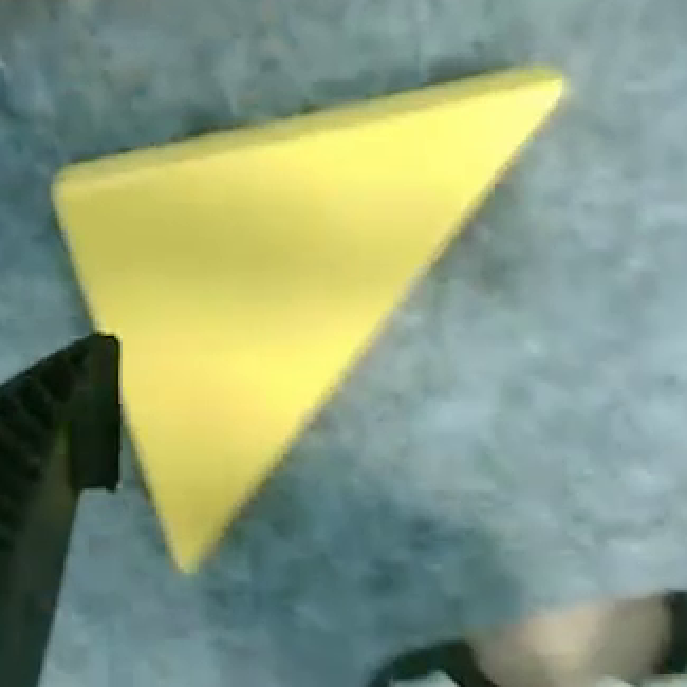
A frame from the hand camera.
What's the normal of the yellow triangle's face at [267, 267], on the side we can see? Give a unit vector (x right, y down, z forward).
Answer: (0.09, 0.52, -0.85)
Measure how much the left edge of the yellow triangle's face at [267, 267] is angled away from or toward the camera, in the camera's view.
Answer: Toward the camera by 1°.
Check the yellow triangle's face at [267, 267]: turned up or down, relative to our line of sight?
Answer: Down.
